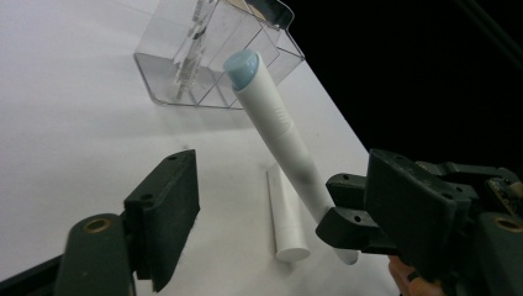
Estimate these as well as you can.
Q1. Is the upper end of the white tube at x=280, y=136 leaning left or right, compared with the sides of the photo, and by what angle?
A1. Left by 30°.

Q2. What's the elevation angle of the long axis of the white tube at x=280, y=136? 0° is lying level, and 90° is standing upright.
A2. 24°.

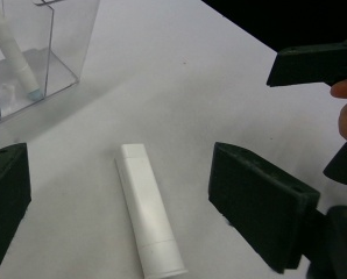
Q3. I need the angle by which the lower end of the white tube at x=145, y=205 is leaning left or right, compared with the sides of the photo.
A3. Right by 16°.

